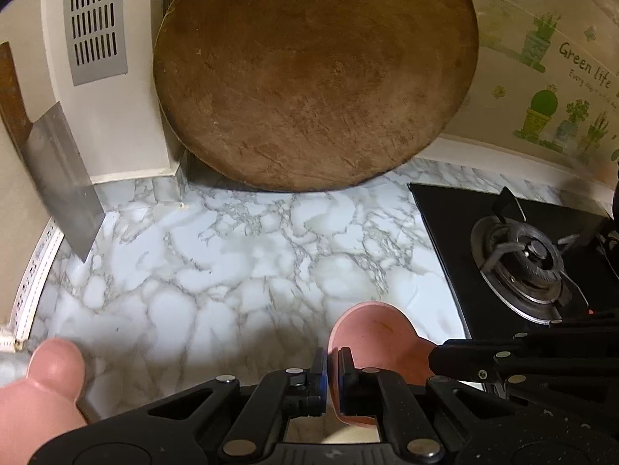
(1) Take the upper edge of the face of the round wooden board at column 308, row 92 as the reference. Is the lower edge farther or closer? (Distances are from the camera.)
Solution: Farther.
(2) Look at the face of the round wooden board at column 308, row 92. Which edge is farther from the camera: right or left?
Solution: The right edge.
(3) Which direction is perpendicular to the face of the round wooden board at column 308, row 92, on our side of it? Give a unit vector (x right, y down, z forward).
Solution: x=0.19, y=0.76, z=-0.63
